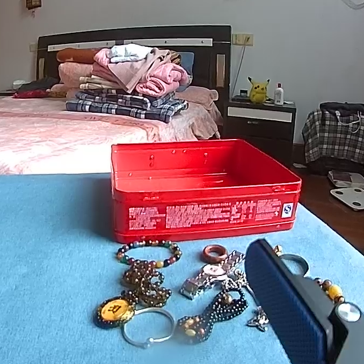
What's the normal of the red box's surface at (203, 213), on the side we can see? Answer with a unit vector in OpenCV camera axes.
(0.22, 0.34, -0.91)

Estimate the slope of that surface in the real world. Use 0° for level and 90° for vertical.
90°.

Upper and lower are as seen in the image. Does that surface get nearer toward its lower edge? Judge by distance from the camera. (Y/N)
N

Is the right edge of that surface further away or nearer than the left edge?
Further away.

